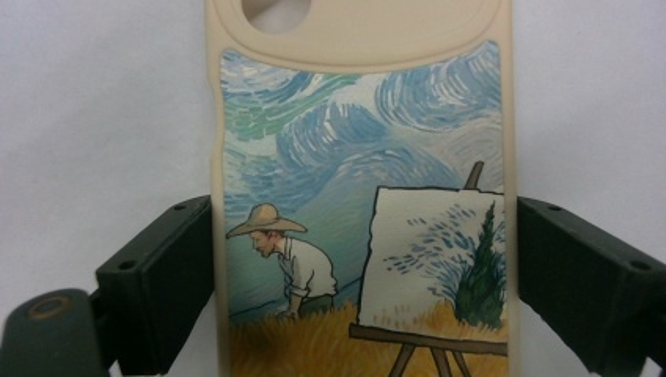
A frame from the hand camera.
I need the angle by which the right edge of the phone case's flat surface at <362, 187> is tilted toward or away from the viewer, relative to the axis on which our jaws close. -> toward by 1 degree
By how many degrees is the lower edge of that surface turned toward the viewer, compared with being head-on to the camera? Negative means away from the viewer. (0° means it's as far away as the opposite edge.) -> 2
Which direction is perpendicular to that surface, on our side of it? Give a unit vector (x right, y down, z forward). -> (-0.01, -0.03, -1.00)
